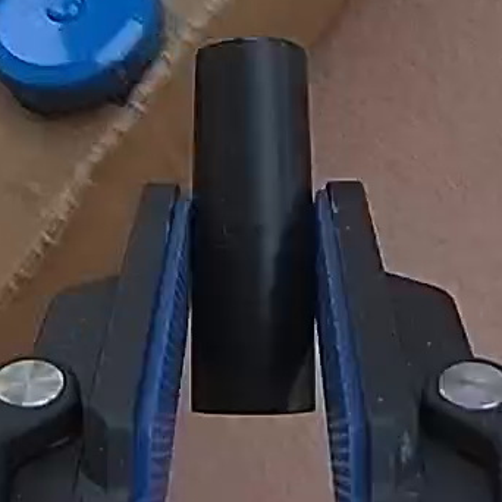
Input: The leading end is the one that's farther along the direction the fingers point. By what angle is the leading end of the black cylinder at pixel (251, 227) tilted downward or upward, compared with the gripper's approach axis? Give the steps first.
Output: Ends: upper (241, 37); lower (262, 416)
Axis, lower to upper (right, down, forward): (-0.06, -0.99, 0.13)
Fingers: (0.00, -0.53, 0.85)
Result: Up by 51°
